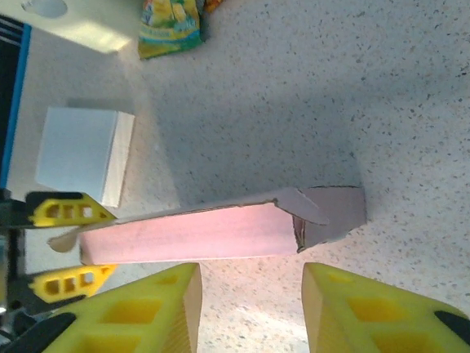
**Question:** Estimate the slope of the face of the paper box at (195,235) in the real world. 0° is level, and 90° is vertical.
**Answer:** 11°

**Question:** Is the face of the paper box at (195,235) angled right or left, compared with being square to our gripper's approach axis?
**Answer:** Left

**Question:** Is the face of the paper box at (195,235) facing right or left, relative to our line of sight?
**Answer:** Left

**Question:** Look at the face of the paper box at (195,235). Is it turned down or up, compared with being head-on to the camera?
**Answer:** Down

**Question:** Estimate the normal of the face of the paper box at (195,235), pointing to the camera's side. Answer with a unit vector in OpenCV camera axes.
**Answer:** [-0.59, 0.12, -0.80]

